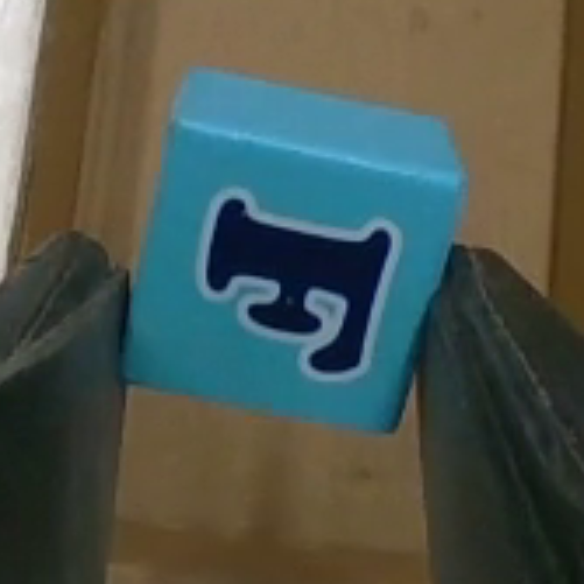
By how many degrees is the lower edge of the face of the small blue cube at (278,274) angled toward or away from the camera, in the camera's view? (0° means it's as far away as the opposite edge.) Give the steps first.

Normal (right, down, forward): [-0.05, 0.39, -0.92]
Result: 23° away

